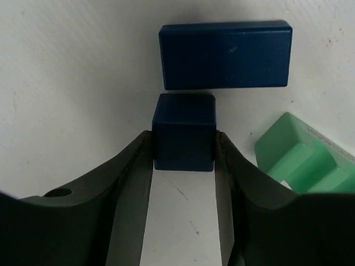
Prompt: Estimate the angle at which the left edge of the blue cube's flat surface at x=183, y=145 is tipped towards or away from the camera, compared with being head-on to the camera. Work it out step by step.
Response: Normal (right, down, forward): (-0.08, 0.55, -0.83)
Result: 4 degrees away

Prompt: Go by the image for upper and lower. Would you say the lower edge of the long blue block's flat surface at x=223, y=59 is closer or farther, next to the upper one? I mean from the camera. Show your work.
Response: Normal (right, down, forward): (-0.10, 0.54, -0.83)
Result: farther

